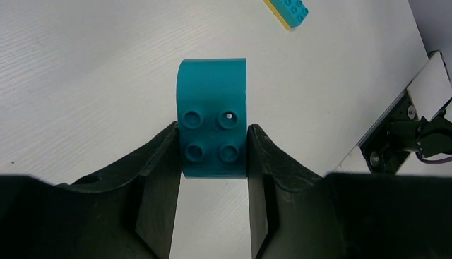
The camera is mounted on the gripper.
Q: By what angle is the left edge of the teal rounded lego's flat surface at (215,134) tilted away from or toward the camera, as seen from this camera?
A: away from the camera by 5 deg
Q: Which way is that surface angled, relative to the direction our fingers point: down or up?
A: up
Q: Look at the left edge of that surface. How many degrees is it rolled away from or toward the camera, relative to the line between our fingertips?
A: away from the camera by 3 deg
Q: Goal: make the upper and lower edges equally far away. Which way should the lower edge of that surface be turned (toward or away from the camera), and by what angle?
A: turn it toward the camera by 23 deg
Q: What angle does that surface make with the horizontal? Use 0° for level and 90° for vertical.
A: 37 deg
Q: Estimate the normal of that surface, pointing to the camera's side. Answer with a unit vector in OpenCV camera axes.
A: [-0.05, 0.38, -0.92]
